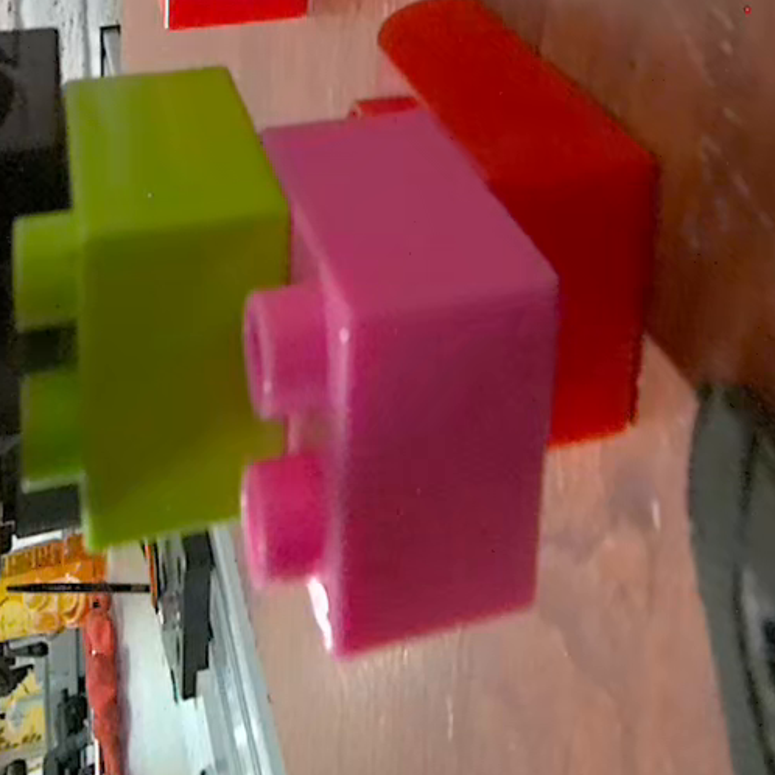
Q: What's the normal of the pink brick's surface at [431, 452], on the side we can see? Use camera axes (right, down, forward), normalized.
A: [0.38, 0.55, -0.75]
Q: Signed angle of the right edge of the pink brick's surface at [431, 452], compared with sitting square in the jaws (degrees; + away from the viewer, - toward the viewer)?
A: 21
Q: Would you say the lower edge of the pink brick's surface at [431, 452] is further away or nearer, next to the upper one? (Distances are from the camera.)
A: Further away
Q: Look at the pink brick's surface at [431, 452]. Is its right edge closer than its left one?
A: No
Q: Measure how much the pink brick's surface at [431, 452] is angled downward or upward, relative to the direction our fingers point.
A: Upward by 16°
